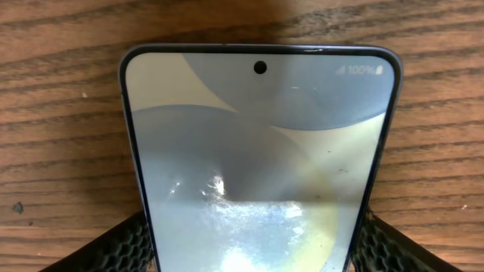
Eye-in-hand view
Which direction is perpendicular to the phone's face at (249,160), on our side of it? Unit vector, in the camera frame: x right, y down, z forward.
(0.00, 0.36, -0.93)

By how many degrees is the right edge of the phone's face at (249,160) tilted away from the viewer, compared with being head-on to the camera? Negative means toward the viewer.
2

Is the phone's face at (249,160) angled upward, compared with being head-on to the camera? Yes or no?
no

